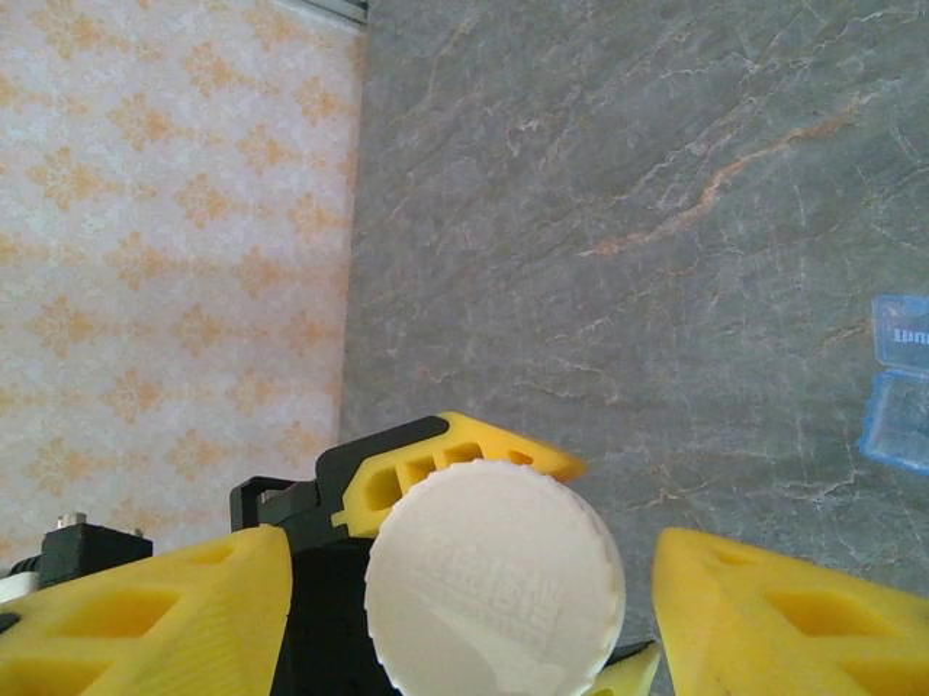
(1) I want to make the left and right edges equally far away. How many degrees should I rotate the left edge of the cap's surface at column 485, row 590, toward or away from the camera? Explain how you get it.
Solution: Normal (right, down, forward): [-0.23, -0.30, -0.93]
Result: turn it toward the camera by 11°
